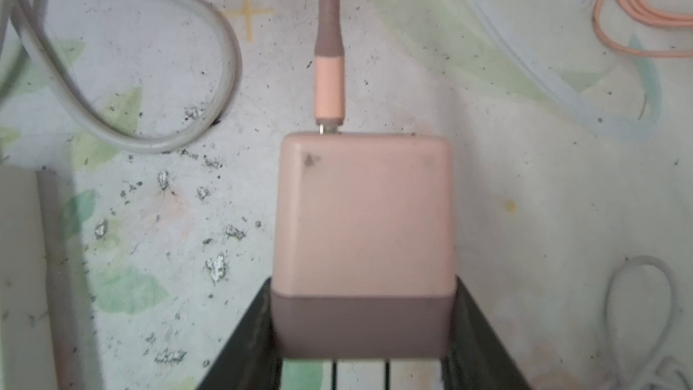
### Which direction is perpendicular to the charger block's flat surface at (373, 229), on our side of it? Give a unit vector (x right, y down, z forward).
[-0.01, 0.11, -0.99]

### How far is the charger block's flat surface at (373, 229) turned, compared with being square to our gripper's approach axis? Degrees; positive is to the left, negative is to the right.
-2

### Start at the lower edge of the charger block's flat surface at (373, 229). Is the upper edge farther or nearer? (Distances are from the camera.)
nearer

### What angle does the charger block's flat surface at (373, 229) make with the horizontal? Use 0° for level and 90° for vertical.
10°

